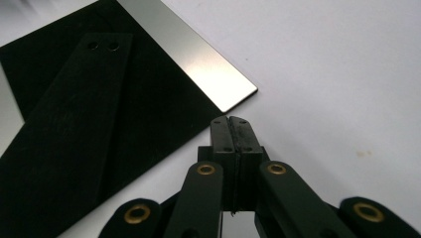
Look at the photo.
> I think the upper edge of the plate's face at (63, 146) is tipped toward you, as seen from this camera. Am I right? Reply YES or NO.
NO
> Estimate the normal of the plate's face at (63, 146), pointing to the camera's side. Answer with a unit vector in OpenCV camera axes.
(-0.02, -0.42, -0.91)
